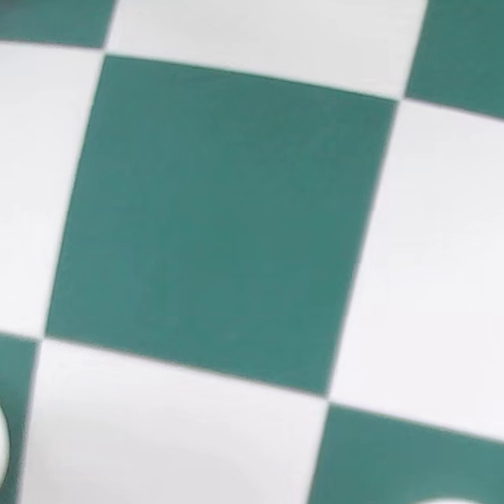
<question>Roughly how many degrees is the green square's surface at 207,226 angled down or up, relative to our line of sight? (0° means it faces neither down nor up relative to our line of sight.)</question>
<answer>down by 2 degrees</answer>
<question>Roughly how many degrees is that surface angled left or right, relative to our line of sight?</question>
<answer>left by 13 degrees</answer>
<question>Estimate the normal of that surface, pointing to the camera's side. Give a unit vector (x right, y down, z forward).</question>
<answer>x=-0.18, y=0.05, z=-0.98</answer>
